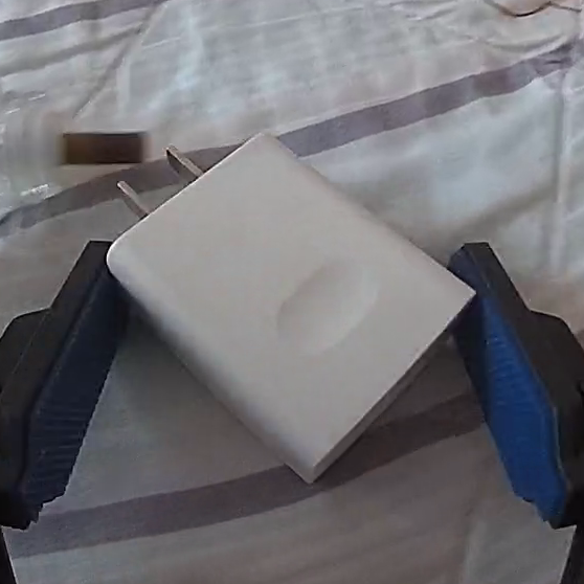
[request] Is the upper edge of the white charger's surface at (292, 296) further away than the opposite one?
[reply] yes
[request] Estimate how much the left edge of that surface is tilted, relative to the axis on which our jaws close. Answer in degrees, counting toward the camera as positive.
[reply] -1
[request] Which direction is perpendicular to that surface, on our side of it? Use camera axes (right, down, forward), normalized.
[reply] [0.00, -0.38, -0.92]
